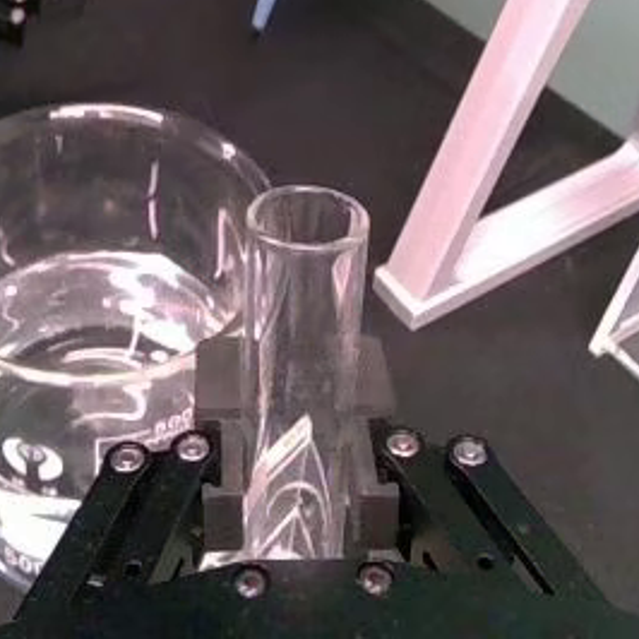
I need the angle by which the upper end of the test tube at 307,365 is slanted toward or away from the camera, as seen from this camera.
Toward the camera by 30 degrees.
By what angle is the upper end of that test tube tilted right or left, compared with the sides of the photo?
Right by 2 degrees.
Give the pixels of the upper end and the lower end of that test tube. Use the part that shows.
314,186 and 299,562
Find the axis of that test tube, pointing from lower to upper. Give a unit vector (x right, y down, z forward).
x=0.05, y=-0.90, z=-0.44
